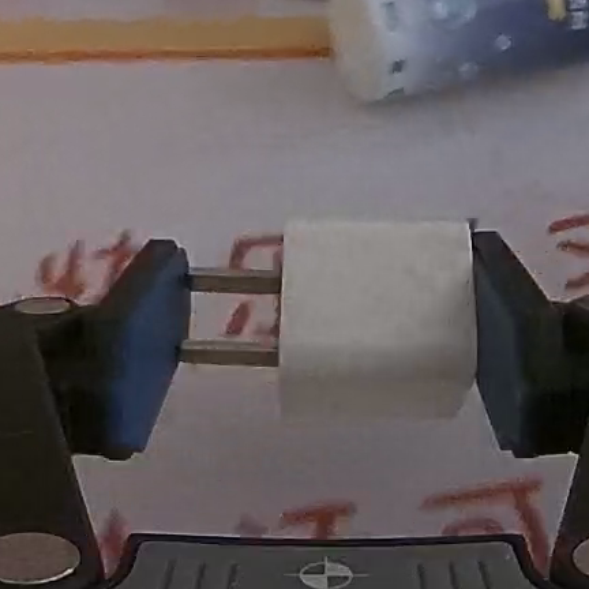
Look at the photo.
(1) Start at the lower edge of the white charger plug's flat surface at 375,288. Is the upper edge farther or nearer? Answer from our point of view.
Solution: farther
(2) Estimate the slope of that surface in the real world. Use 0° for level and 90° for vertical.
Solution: 10°
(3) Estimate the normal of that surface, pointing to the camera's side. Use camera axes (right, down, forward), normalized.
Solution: (-0.06, -0.39, -0.92)
